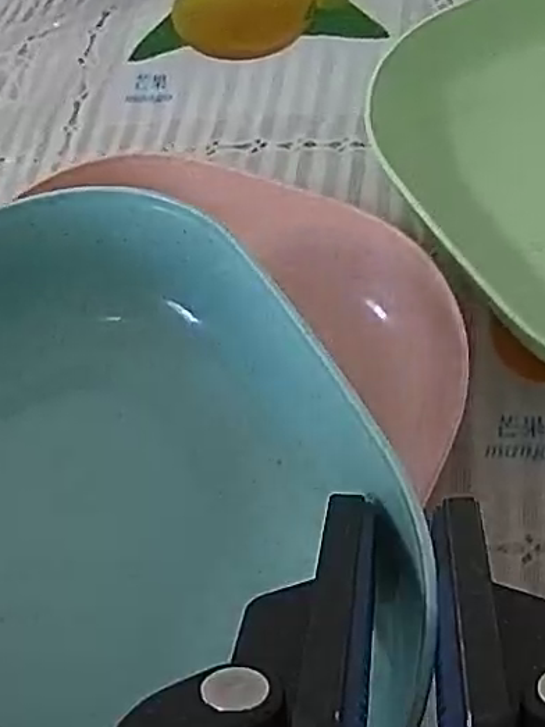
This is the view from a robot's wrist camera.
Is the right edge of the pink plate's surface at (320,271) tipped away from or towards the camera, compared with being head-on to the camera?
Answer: Towards
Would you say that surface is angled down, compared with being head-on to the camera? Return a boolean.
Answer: False
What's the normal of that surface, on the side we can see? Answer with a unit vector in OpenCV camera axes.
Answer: x=-0.30, y=-0.36, z=-0.88
